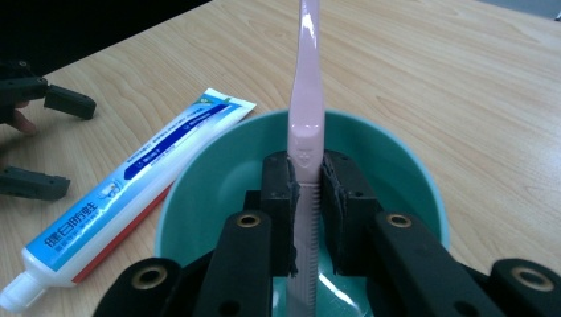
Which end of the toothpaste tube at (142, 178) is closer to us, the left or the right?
Left
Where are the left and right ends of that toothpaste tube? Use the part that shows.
(6, 309) and (237, 86)
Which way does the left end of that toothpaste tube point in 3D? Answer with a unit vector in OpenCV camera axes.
x=-0.49, y=0.69, z=-0.54
